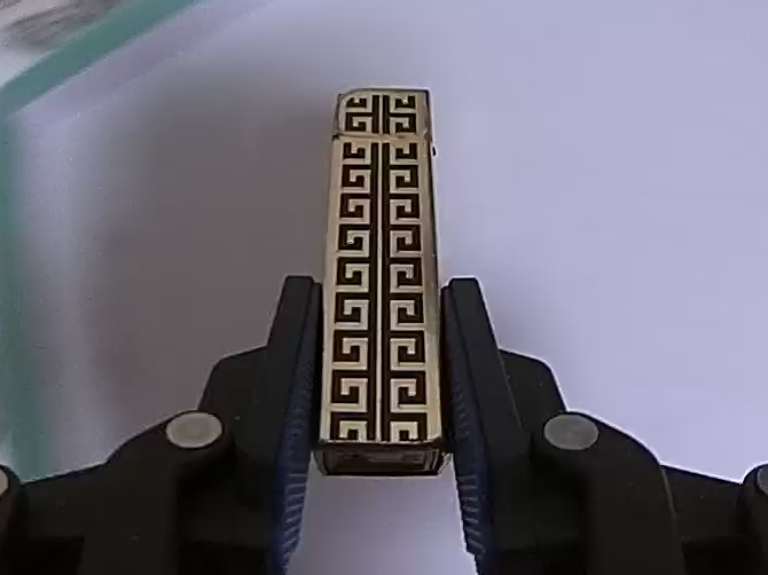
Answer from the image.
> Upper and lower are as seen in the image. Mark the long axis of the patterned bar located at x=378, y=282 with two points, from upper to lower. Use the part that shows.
x=379, y=87 and x=376, y=477
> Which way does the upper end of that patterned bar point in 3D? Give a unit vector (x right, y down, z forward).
x=0.00, y=-0.83, z=0.56
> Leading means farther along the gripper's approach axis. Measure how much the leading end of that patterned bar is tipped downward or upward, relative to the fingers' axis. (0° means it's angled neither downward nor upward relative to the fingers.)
up by 27 degrees
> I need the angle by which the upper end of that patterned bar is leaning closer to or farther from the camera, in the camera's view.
farther by 37 degrees
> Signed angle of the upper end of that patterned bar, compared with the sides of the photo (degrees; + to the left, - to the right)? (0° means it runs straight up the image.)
0
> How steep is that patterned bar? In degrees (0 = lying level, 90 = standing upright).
20 degrees
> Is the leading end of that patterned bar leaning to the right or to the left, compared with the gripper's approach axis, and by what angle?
right by 1 degree
